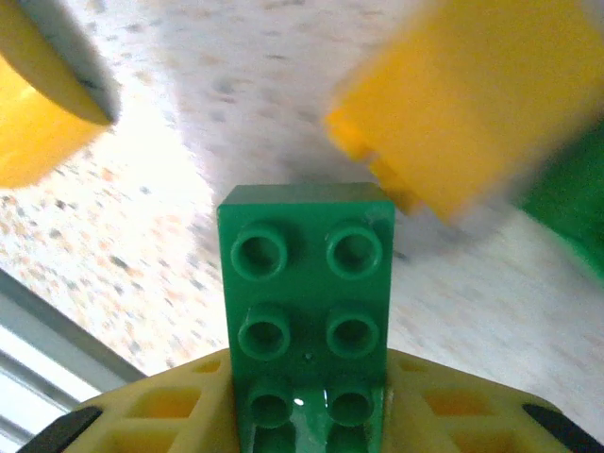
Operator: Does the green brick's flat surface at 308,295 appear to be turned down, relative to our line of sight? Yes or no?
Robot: Yes.
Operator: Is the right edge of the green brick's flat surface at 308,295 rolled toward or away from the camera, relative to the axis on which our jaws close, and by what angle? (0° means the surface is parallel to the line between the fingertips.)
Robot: 0°.
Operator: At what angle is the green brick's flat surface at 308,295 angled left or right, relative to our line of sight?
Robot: 0°.
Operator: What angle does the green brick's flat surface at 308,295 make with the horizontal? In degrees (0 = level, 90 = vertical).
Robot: 9°.
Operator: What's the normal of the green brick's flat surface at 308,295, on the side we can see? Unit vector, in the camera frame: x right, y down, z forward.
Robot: [-0.01, 0.25, -0.97]
